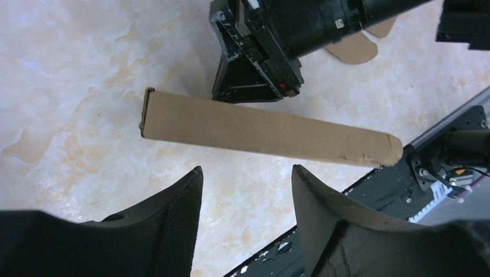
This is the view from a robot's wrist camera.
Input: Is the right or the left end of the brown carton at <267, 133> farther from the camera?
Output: right
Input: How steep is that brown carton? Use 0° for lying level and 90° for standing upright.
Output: 2°
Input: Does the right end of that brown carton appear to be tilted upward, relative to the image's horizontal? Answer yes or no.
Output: no
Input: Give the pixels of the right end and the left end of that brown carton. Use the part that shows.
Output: <401, 154> and <142, 114>
